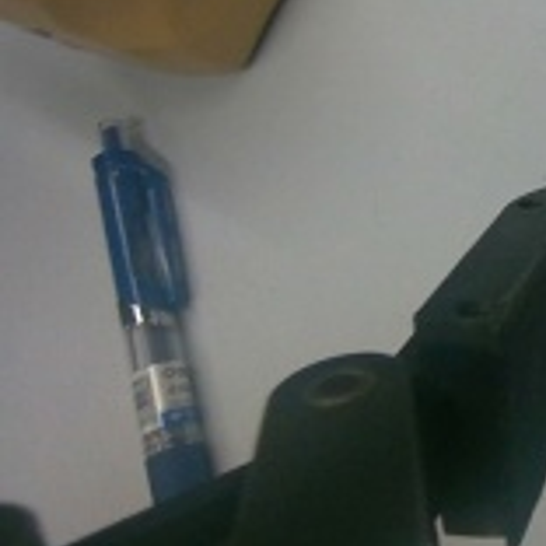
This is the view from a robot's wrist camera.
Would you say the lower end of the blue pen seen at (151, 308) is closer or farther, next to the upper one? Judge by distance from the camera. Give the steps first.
Ends: lower (179, 495); upper (124, 123)
Axis, upper to lower (right, down, forward): [0.18, 0.92, -0.35]
Result: closer

